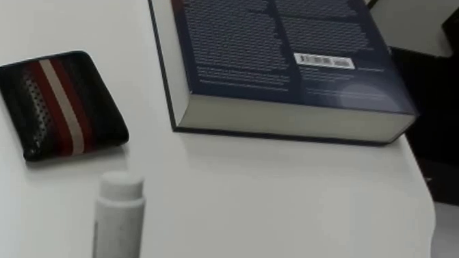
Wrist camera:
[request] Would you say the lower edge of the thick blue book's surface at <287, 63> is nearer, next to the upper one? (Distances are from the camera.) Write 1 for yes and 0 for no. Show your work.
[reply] Normal (right, down, forward): [0.41, -0.65, -0.64]
Result: 1
